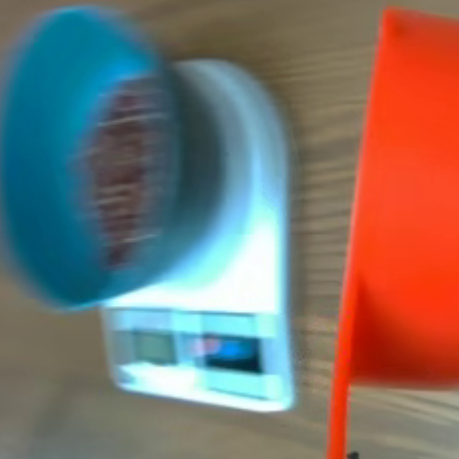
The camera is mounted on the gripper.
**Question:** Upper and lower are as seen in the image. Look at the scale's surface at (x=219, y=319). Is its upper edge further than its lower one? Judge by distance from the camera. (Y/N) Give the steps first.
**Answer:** Normal (right, down, forward): [-0.69, 0.10, -0.72]
Result: N

